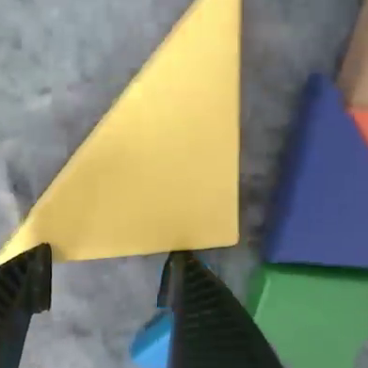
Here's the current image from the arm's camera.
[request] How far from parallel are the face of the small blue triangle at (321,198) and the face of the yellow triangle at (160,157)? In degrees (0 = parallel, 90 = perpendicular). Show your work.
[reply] Normal (right, down, forward): [0.16, 0.35, -0.92]
Other normal: [0.21, 0.39, -0.90]
Result: 4°
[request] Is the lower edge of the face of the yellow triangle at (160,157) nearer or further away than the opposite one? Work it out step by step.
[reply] Normal (right, down, forward): [0.21, 0.39, -0.90]
Result: further away
